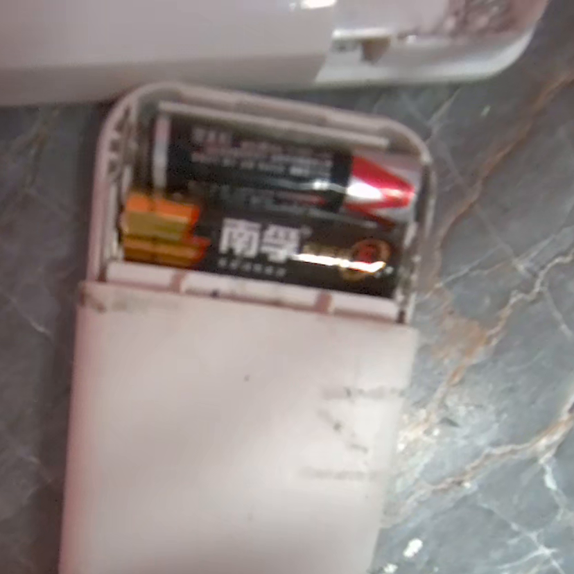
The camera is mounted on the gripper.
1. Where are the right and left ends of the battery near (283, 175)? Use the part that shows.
(421, 200) and (151, 152)
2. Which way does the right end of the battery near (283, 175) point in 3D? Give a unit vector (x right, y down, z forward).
[0.96, 0.17, 0.21]
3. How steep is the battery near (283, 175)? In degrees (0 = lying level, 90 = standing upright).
1 degree
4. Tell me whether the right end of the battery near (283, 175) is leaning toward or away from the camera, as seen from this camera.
away
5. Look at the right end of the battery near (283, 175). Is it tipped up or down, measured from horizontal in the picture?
down
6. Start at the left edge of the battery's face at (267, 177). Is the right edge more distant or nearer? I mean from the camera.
more distant
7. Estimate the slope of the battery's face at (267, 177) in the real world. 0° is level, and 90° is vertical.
2 degrees
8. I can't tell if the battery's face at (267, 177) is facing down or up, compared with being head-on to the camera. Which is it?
up
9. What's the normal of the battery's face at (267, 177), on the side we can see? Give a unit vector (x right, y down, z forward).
[0.22, -0.09, -0.97]
